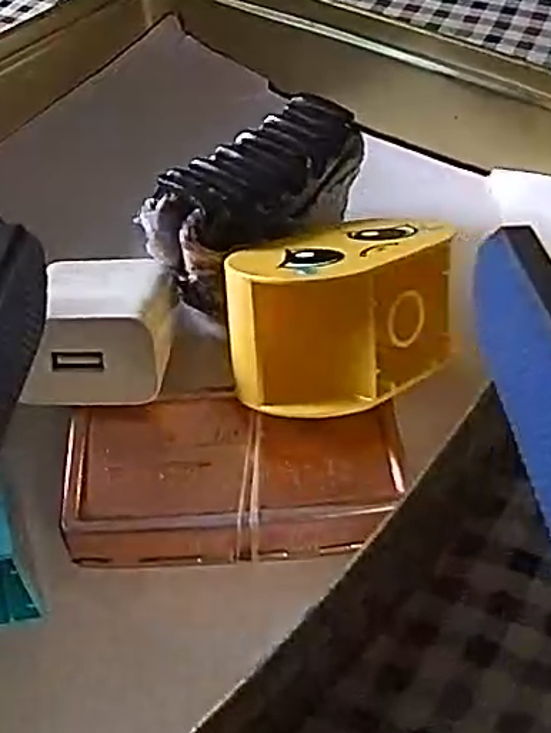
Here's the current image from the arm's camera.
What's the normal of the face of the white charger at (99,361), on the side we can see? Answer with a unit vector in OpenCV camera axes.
(-0.02, 0.42, -0.91)

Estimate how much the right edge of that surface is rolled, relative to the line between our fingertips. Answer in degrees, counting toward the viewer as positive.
2

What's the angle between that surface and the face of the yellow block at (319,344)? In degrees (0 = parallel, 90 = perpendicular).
1 degree

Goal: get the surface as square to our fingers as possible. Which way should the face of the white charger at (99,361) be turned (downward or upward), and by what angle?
turn it downward by 13 degrees

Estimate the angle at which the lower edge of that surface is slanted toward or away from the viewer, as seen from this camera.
away from the viewer by 25 degrees

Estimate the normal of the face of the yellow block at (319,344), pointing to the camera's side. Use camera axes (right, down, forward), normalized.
(-0.01, 0.40, -0.92)

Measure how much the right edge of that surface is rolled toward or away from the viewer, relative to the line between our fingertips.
toward the viewer by 2 degrees

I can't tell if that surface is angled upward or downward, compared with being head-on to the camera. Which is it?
downward

